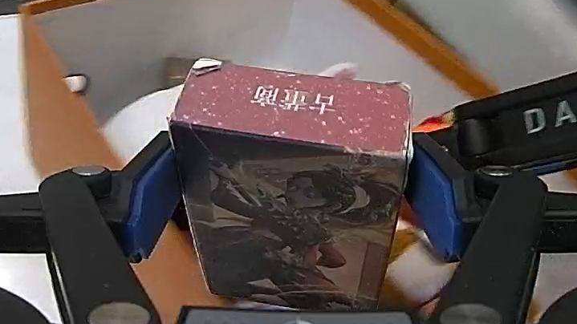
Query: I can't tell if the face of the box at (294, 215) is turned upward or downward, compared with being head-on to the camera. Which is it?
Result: downward
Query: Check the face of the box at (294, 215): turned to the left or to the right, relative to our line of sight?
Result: to the left
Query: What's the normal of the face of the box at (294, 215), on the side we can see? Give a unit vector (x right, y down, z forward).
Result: x=-0.20, y=0.63, z=-0.75
